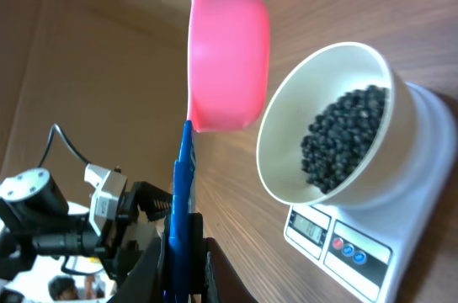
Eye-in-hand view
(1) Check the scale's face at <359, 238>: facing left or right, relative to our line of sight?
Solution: Left.
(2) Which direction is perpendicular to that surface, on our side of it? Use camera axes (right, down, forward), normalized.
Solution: (-0.89, -0.20, -0.42)
